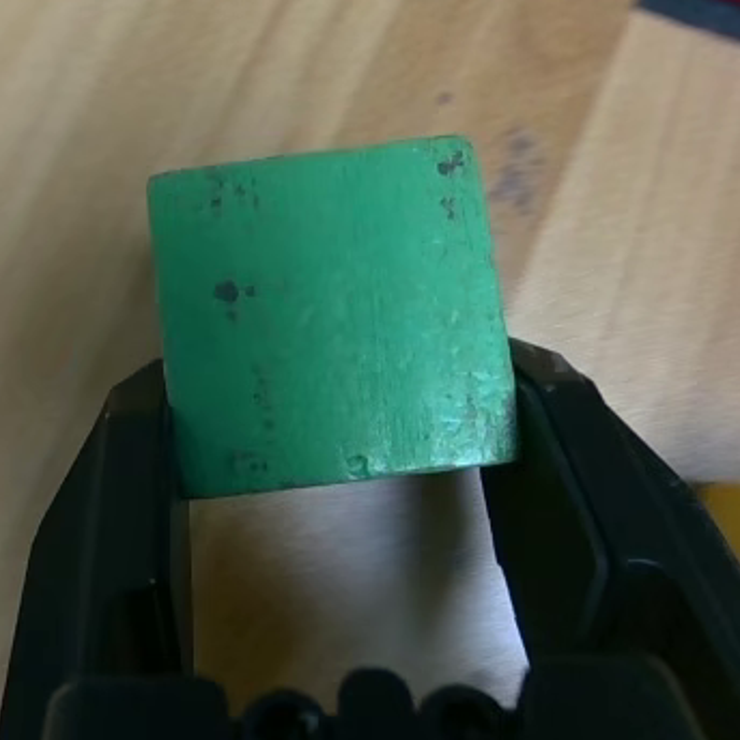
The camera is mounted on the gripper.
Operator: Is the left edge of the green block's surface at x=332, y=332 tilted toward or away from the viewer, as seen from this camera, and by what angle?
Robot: Toward the viewer by 4°.
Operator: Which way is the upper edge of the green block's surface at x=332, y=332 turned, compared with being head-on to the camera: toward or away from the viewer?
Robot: Away from the viewer.
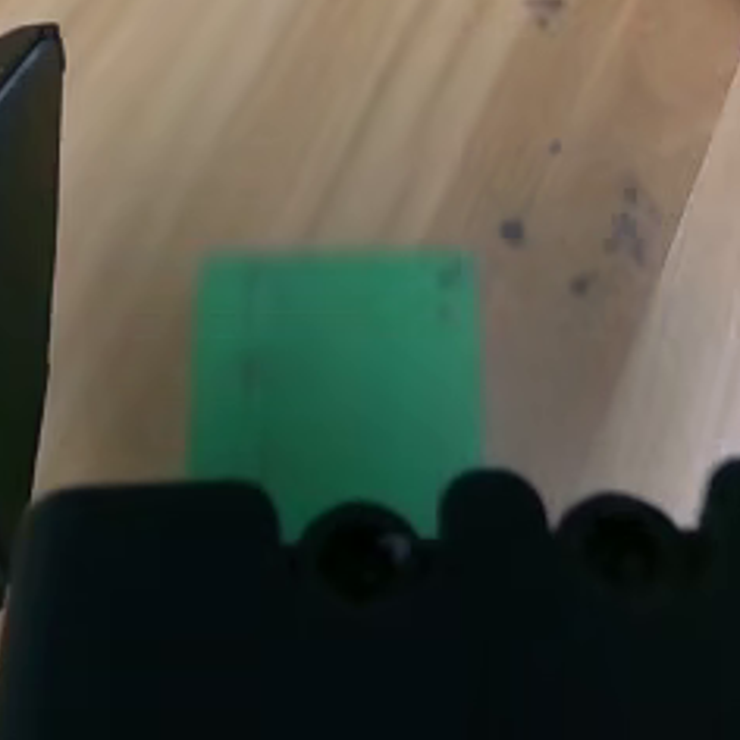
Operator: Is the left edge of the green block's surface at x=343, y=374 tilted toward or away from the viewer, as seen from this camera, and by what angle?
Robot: Away from the viewer by 7°.
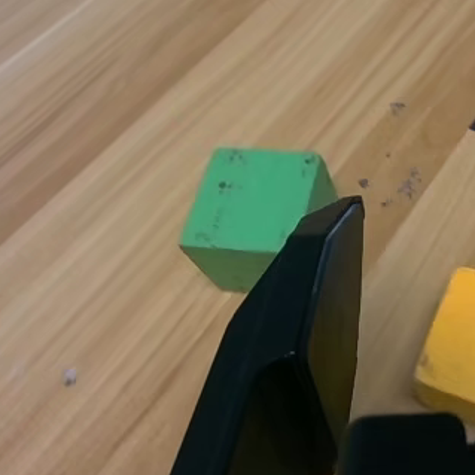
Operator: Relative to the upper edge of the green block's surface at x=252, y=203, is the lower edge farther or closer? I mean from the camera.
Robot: Closer.
